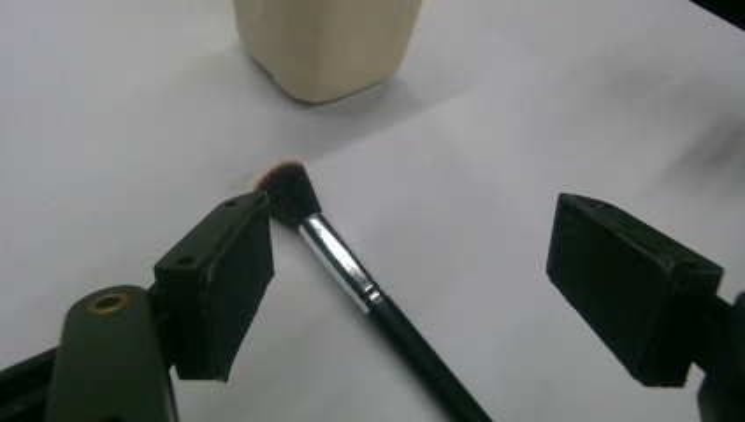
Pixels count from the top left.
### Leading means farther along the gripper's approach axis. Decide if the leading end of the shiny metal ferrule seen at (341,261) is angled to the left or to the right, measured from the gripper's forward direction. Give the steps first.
Ends: upper (306,218); lower (376,305)
Axis, lower to upper (right, down, forward): x=-0.63, y=-0.72, z=0.29
Fingers: x=0.00, y=-0.30, z=0.95
Result: to the left

